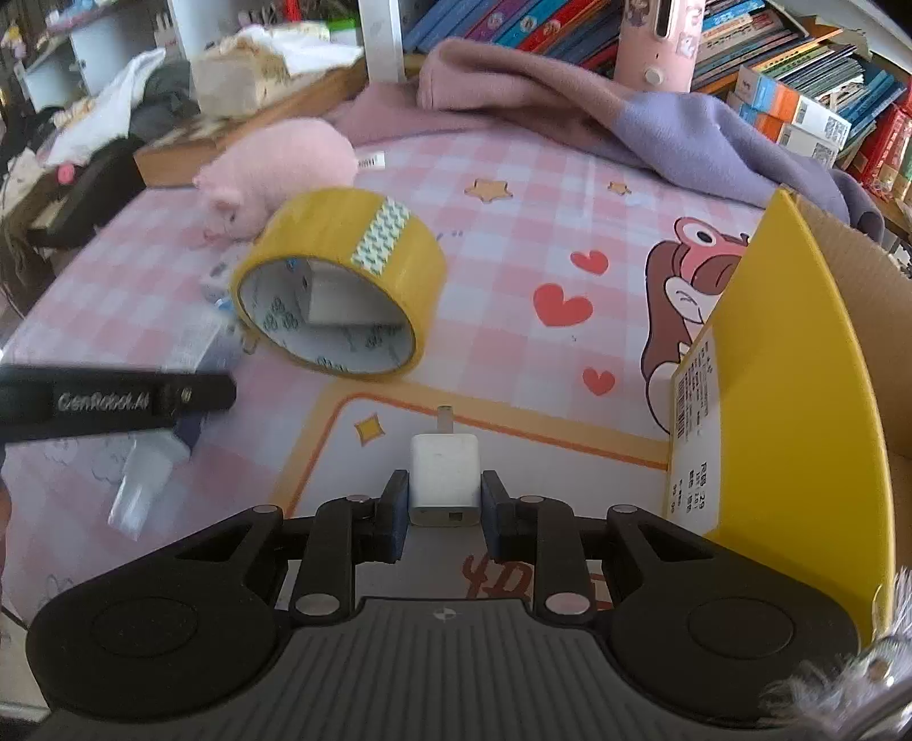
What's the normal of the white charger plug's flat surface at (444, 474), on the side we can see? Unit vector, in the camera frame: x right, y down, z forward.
[0.04, -0.60, -0.80]
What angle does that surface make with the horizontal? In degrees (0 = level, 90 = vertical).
3 deg
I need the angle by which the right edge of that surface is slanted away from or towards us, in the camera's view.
1 deg away
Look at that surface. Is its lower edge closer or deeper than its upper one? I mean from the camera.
Closer
